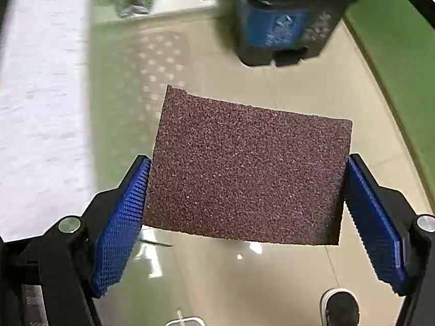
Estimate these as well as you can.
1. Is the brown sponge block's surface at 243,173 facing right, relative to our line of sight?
Yes.
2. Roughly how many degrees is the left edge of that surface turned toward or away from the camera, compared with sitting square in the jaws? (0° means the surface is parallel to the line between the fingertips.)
Toward by 9°.
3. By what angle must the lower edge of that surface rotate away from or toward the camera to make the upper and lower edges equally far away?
Turn it toward the camera by 2°.
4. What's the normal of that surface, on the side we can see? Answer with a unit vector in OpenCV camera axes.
[0.07, -0.01, -1.00]
